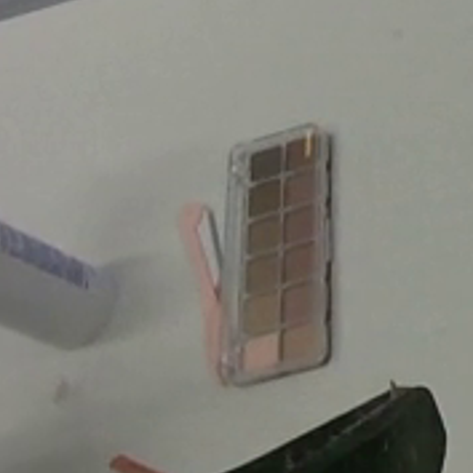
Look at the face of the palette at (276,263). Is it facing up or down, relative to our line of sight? Up.
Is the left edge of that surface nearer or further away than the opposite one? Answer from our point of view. Further away.
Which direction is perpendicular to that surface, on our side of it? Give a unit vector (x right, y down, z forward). (-0.60, -0.39, -0.69)
